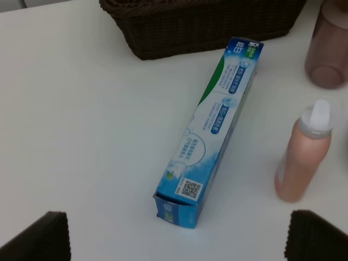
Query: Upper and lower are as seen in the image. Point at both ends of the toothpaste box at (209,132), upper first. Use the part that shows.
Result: (248,38) and (172,223)
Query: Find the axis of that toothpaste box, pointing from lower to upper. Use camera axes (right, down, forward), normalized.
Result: [0.36, -0.75, 0.55]
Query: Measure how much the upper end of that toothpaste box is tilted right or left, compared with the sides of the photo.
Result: Right by 22 degrees
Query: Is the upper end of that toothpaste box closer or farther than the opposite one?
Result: Farther
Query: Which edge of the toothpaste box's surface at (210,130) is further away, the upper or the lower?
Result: Upper
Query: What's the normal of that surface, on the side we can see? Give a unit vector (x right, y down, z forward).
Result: [-0.04, -0.60, -0.80]
